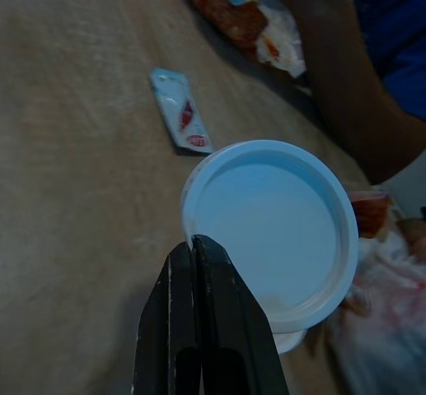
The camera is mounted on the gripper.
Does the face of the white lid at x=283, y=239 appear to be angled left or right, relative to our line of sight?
Right.

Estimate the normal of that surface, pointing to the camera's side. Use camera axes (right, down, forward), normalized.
(0.30, -0.22, -0.93)

